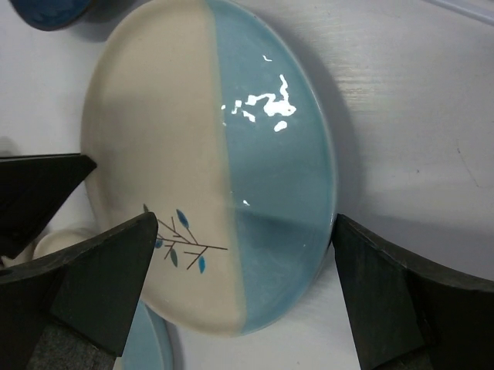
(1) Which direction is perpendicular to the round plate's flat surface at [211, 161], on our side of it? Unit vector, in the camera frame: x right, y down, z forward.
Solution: x=-0.52, y=0.19, z=-0.83
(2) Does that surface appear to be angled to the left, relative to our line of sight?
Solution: yes
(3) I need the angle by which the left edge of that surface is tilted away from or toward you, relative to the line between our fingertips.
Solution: 29° away
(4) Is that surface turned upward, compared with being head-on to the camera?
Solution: no
